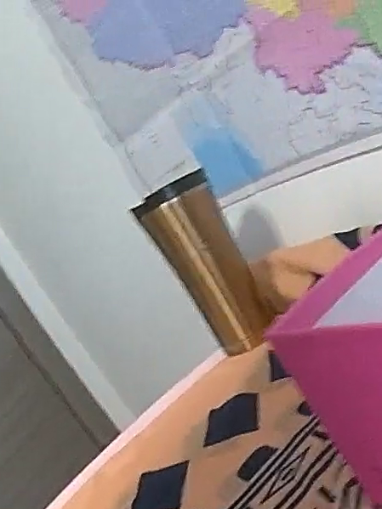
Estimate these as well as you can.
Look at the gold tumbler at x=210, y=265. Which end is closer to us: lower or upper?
Upper.

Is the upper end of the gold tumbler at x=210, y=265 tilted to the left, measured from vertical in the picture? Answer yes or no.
Yes.

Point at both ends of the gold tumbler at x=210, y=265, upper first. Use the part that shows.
x=164, y=186 and x=256, y=345

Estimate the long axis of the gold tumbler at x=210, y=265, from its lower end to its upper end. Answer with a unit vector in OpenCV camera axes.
[-0.50, -0.85, -0.15]

